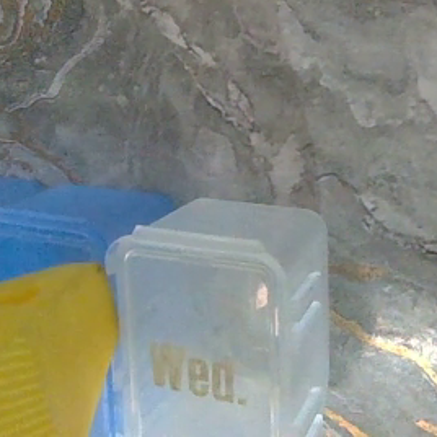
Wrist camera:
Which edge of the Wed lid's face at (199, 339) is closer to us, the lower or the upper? upper
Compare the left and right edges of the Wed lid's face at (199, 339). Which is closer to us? right
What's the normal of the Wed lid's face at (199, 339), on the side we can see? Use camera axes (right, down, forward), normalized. (-0.35, 0.36, -0.86)
